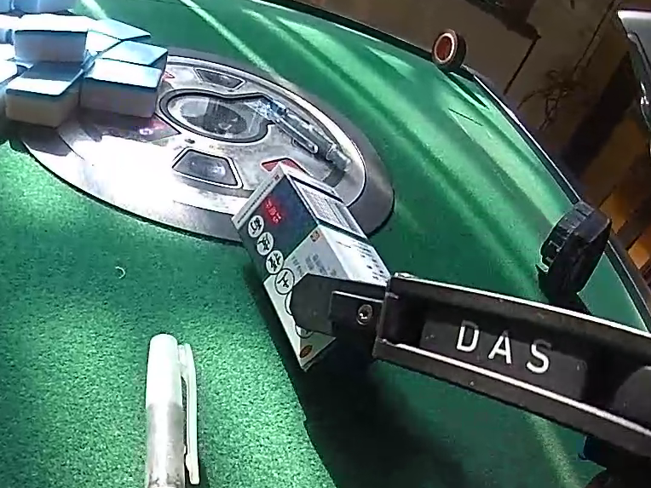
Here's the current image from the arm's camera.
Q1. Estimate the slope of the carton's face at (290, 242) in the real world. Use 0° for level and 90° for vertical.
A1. 71 degrees

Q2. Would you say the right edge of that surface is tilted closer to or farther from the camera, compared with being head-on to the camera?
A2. Closer

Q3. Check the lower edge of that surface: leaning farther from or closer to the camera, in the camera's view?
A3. Closer

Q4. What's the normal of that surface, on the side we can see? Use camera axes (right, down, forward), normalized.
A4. x=-0.62, y=-0.23, z=-0.75

